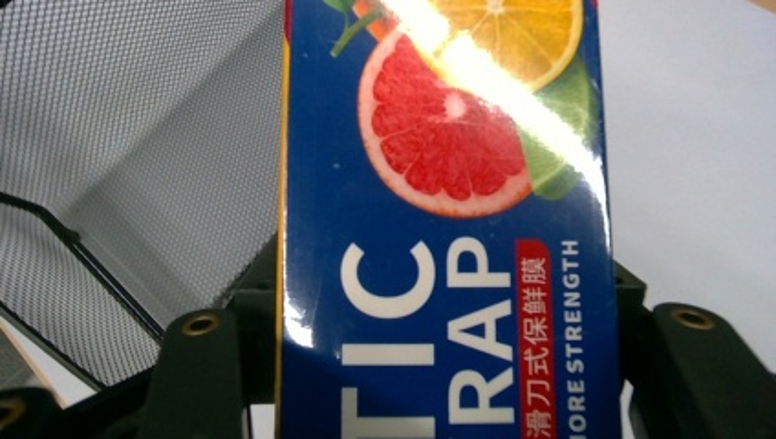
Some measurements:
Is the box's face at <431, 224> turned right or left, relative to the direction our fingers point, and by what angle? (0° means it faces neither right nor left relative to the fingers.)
left by 2 degrees
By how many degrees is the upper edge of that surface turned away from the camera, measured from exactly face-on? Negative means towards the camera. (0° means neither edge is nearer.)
6
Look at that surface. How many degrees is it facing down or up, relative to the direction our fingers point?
up by 23 degrees
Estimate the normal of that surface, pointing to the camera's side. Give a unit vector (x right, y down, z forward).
x=-0.03, y=-0.11, z=-0.99
